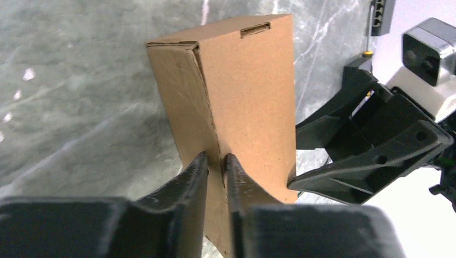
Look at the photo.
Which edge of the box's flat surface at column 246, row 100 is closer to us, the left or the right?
the left edge
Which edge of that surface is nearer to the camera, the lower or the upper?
the upper edge
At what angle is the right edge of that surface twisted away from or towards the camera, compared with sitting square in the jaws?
away from the camera by 45 deg
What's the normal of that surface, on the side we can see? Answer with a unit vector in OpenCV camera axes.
x=0.71, y=0.24, z=-0.66
